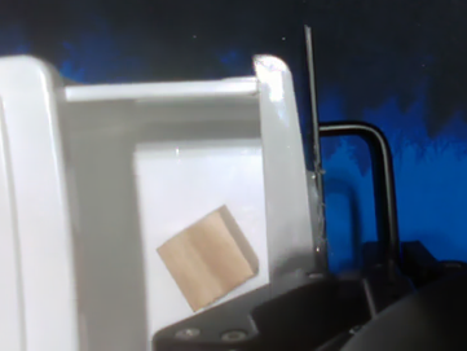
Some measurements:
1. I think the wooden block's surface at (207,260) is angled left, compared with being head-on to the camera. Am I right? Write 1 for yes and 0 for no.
1
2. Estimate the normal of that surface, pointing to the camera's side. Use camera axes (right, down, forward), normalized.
x=-0.17, y=0.01, z=-0.99
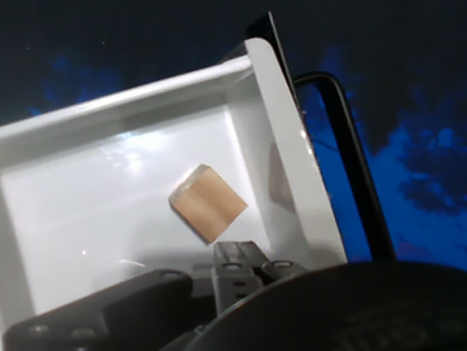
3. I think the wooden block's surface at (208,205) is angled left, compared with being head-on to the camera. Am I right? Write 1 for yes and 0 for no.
0
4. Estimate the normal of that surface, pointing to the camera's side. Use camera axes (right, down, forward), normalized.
x=0.20, y=0.05, z=-0.98
